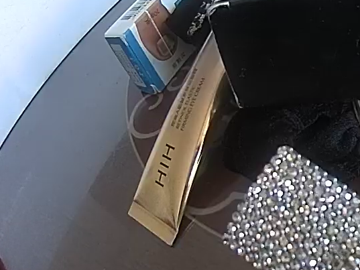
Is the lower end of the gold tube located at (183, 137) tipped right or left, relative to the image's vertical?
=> Left.
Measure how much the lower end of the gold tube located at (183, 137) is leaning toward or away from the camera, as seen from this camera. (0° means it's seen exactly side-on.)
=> 0°.
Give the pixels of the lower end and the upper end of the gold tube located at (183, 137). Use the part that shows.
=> (150, 237) and (226, 41)
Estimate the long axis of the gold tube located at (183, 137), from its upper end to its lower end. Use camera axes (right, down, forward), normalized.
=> x=-0.39, y=0.92, z=0.00
